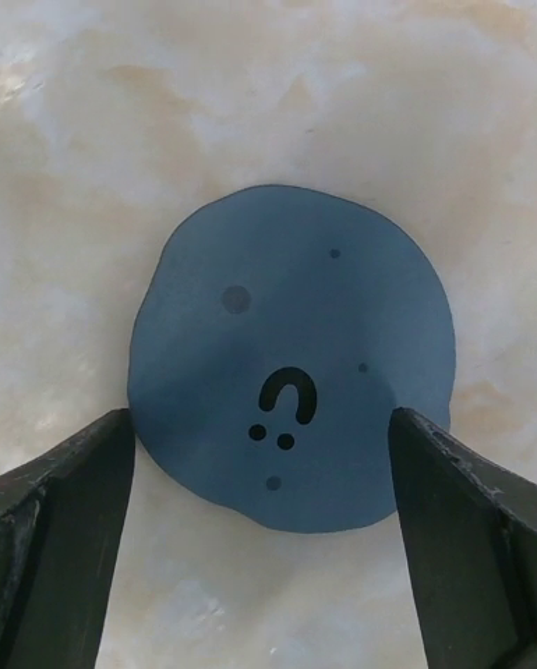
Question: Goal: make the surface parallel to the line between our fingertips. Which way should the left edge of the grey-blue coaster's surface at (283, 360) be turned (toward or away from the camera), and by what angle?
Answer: Turn it 4° away from the camera

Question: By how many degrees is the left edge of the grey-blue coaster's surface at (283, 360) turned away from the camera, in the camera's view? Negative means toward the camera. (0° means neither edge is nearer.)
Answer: -5

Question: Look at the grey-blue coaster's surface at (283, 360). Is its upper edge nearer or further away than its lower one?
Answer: Nearer

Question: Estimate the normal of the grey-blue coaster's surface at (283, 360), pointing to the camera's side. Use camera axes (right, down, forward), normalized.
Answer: x=0.06, y=0.10, z=-0.99

